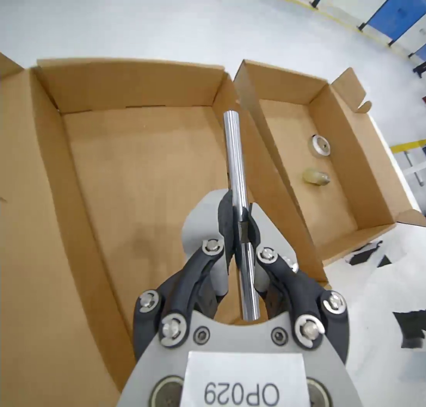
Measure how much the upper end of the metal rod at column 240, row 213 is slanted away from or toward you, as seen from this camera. 4 deg away from me
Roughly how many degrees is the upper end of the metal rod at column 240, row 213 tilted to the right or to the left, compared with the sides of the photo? 6 deg to the left
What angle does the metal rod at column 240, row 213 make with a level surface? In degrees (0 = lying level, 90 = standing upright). 9 deg
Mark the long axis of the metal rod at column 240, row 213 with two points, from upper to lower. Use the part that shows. column 230, row 110 and column 251, row 320
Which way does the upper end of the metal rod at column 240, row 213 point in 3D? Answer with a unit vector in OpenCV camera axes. [-0.08, -0.99, 0.12]
